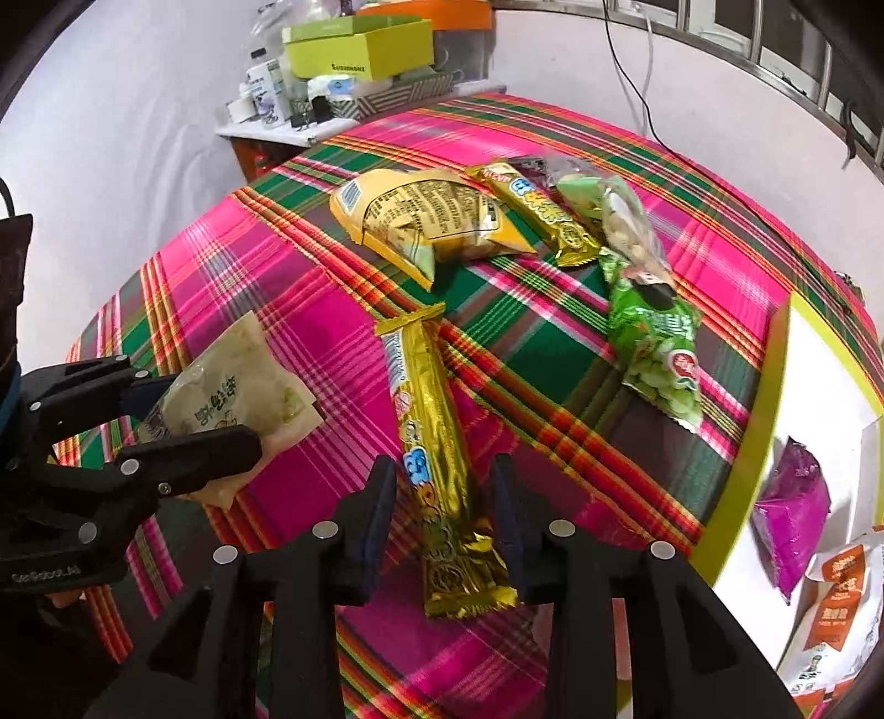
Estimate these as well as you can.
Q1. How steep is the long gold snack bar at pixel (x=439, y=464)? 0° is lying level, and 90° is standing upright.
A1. 0°.

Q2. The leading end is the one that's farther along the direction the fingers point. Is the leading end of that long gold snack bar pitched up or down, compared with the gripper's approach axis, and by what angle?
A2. 44° up.

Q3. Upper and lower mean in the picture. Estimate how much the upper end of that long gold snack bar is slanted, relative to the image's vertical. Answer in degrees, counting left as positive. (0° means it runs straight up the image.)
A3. 14

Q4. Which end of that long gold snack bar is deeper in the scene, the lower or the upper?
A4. Upper.

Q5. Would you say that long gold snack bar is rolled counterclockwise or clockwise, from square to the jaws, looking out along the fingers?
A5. Counterclockwise.

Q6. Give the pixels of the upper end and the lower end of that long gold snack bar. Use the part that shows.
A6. (x=403, y=311) and (x=478, y=615)

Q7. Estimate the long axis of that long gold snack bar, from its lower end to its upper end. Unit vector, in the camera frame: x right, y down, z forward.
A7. [-0.23, -0.81, 0.54]

